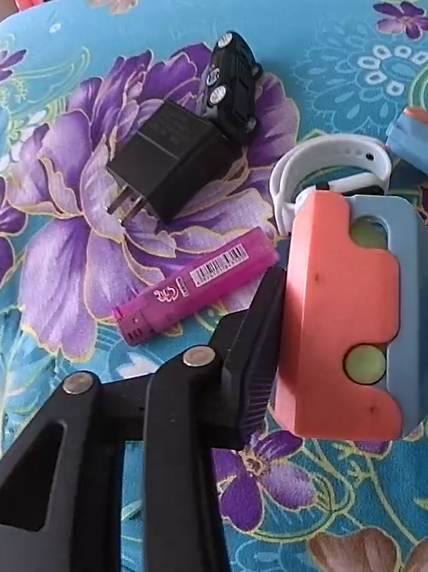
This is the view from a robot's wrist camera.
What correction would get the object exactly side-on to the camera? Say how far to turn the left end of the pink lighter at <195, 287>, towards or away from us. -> turn it towards us by 5°
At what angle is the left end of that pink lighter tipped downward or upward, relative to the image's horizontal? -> down by 31°
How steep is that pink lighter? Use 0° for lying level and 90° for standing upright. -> 2°
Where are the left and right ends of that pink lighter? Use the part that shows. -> <119, 332> and <272, 241>
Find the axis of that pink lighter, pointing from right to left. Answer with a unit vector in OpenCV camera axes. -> [-0.86, 0.52, 0.04]
